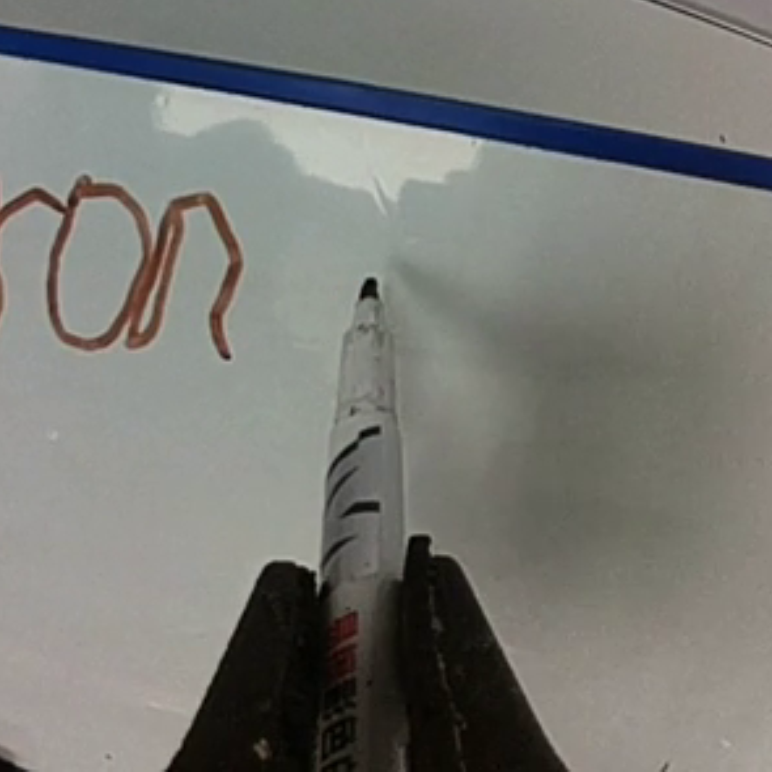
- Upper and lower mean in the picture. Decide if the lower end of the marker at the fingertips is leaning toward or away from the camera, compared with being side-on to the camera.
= toward the camera
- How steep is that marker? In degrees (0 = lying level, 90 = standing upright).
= 23 deg
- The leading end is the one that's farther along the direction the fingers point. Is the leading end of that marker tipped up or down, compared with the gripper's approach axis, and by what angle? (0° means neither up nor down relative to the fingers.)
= down by 6 deg
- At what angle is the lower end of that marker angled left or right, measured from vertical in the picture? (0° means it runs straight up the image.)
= left by 2 deg
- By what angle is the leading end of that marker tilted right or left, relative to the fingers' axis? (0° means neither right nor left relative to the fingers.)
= right by 2 deg
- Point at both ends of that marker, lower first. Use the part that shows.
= (356, 771) and (372, 278)
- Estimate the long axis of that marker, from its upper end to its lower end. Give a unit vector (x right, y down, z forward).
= (0.00, 0.59, -0.81)
